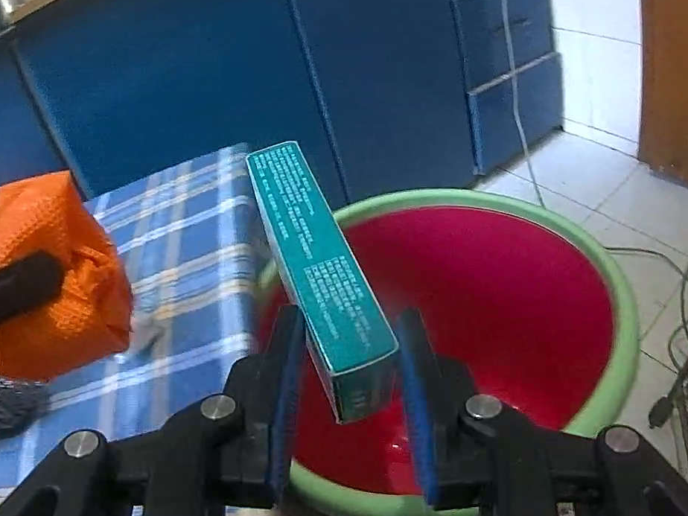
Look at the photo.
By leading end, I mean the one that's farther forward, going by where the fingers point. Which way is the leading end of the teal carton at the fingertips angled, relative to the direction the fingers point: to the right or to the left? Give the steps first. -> Ends: upper (270, 144); lower (379, 412)
Axis, lower to upper (right, down, forward): x=-0.34, y=-0.76, z=0.55
Fingers: x=0.01, y=-0.37, z=0.93
Result: to the left
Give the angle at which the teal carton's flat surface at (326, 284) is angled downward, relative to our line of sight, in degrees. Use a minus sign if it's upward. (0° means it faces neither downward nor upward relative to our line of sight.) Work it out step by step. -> Normal (right, down, forward): x=-0.04, y=-0.59, z=-0.81
Result: -33
